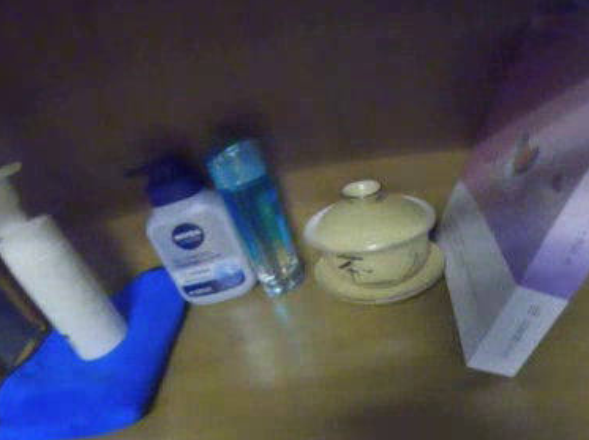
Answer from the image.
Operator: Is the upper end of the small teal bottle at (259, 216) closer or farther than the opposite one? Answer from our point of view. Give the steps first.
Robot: Ends: upper (229, 143); lower (289, 291)
Axis, lower to upper (right, down, forward): x=-0.24, y=-0.84, z=-0.48
Result: Closer.
